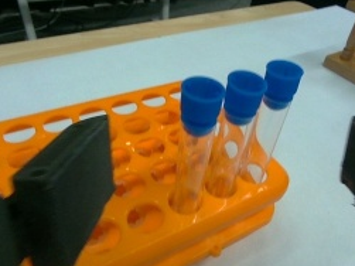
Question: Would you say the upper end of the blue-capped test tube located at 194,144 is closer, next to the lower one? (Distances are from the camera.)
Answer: yes

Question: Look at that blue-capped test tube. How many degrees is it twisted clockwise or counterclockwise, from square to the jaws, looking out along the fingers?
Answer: clockwise by 6 degrees

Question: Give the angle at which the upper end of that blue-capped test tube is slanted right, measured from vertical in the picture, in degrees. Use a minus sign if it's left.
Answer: 8

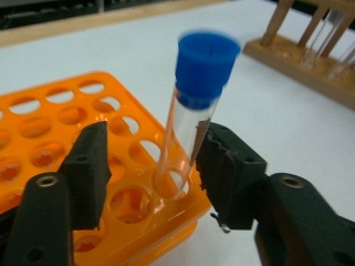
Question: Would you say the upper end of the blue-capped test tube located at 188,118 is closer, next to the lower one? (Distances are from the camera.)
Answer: yes

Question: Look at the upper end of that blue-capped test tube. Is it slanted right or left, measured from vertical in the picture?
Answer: right

